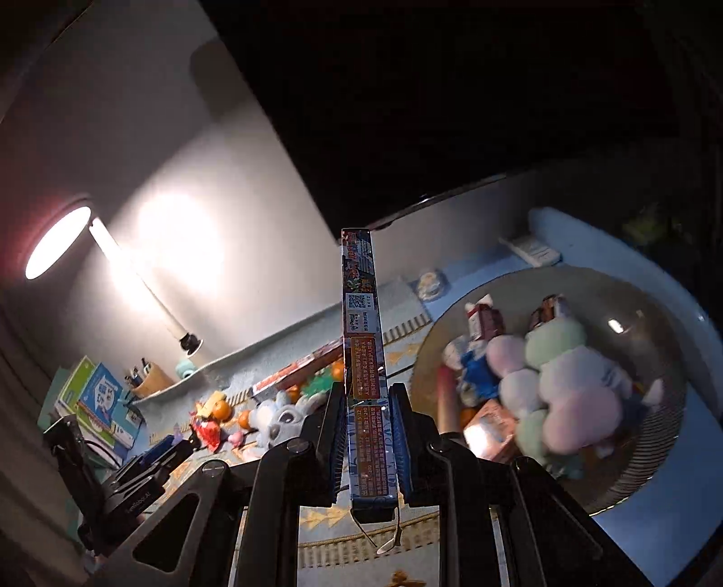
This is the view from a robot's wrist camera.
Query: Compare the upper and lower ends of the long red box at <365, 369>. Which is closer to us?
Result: lower
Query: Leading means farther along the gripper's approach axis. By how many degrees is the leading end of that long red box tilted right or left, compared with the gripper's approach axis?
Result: left by 4 degrees
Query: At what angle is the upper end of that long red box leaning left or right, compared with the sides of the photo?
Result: left by 4 degrees
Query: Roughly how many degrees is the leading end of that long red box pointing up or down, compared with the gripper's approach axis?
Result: up by 36 degrees
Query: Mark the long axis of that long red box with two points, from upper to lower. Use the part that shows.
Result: <355, 228> and <374, 509>
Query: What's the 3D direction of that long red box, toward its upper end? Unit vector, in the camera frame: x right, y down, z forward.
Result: x=-0.05, y=-0.72, z=0.70
